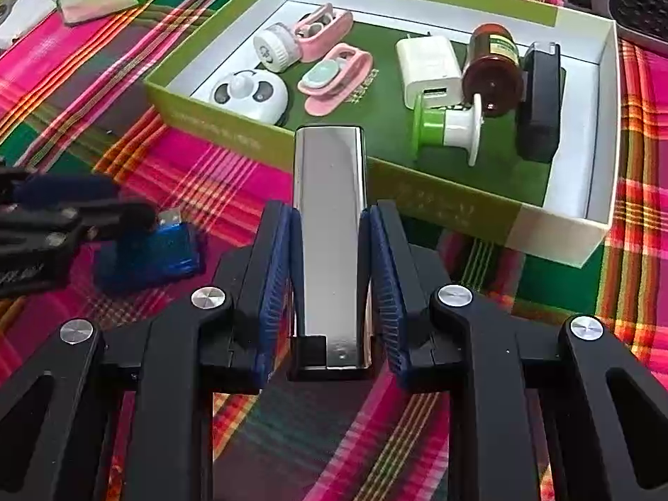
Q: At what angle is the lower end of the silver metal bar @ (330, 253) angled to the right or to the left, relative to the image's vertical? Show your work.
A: Ends: lower (334, 380); upper (327, 125)
Result: right by 2 degrees
